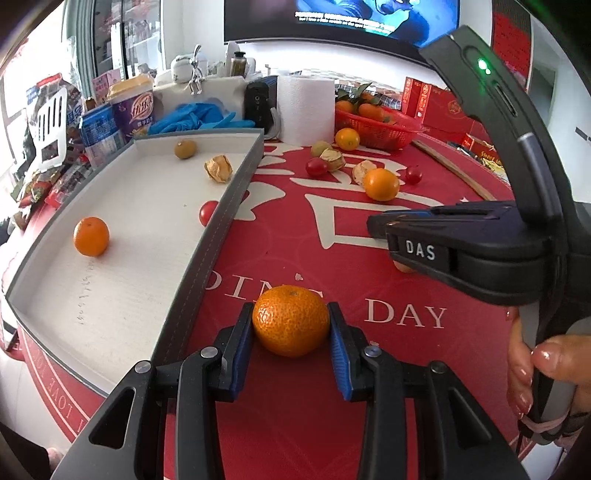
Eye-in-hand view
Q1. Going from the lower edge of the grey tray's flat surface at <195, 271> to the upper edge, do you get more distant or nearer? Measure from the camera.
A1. nearer

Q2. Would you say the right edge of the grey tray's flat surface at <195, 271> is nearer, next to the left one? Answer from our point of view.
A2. no

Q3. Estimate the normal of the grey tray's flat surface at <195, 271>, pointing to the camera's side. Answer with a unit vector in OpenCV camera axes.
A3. [0.99, 0.15, 0.01]

